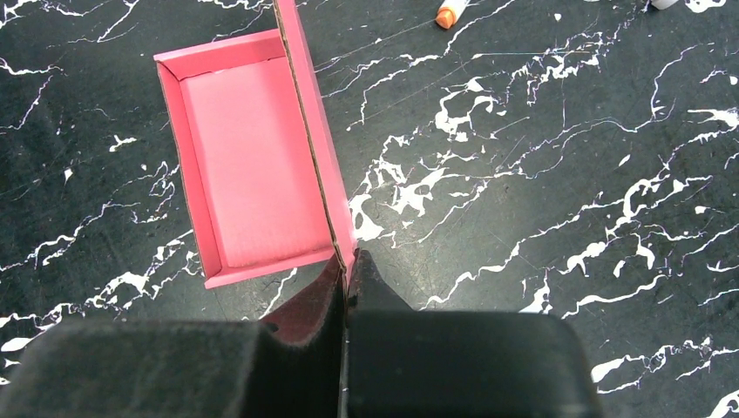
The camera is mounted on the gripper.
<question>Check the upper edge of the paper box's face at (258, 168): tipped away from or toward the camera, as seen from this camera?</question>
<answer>Away.</answer>
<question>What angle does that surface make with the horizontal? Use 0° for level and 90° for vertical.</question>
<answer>0°.</answer>
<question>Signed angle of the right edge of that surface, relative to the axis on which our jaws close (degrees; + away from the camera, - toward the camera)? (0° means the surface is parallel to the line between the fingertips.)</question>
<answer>3</answer>
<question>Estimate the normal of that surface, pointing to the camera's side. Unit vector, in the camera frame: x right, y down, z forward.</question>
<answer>(0.07, -0.07, -1.00)</answer>
